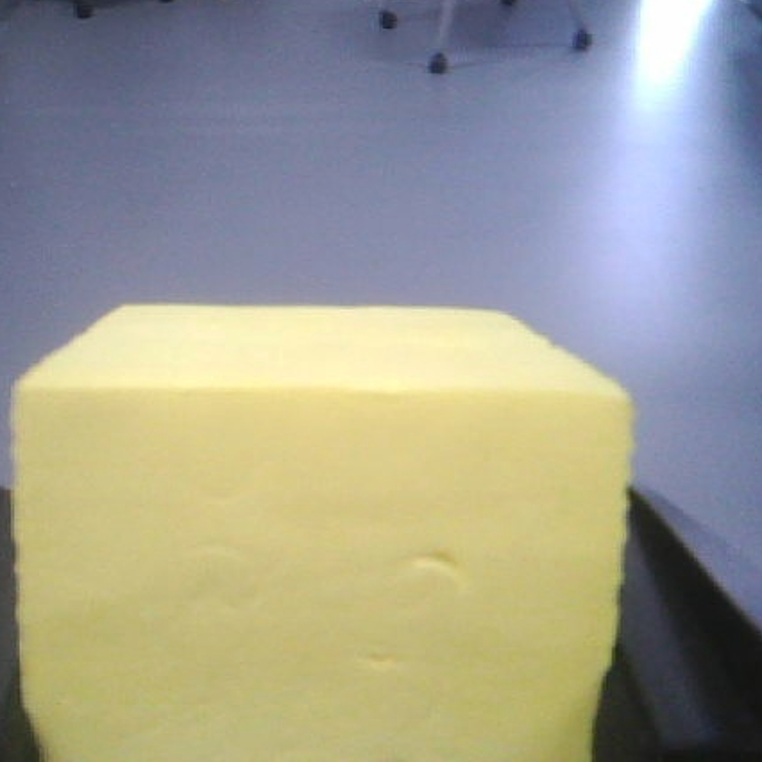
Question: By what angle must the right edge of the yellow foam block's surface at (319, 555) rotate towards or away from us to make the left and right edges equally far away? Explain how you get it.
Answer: Normal (right, down, forward): [0.10, 0.28, -0.96]
Result: turn it towards us by 2°

